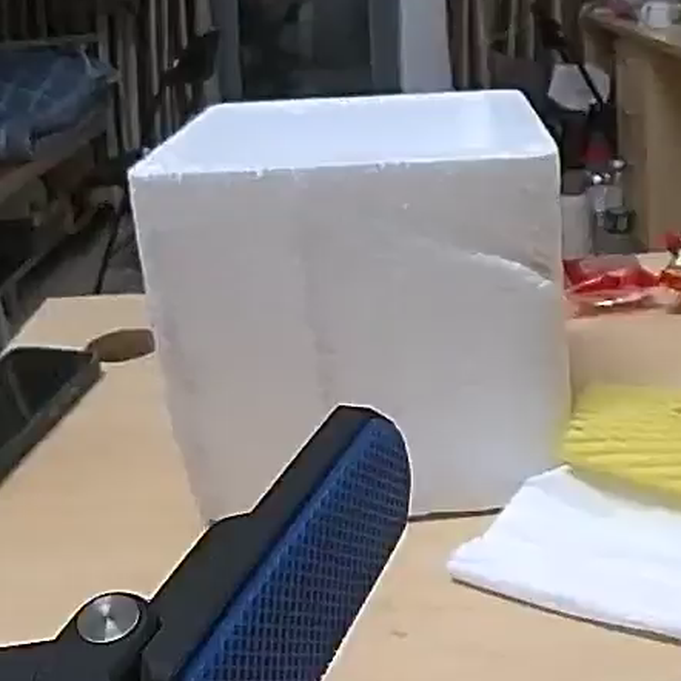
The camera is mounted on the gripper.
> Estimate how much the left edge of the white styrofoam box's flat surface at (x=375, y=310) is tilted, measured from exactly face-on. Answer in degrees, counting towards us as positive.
-4
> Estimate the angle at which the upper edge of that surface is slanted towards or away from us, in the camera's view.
21° towards
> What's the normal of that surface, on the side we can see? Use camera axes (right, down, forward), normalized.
[-0.10, 0.39, -0.91]
